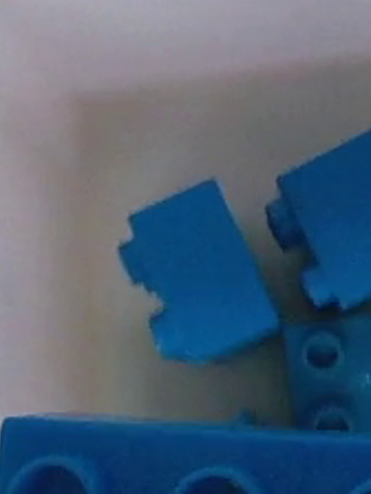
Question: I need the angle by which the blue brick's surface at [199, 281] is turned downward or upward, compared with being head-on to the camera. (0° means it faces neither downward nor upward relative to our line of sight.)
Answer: 5 deg up

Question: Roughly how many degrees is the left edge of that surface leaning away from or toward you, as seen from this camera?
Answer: 9 deg away

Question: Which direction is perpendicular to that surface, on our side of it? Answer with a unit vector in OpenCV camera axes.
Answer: (-0.17, -0.12, -0.98)

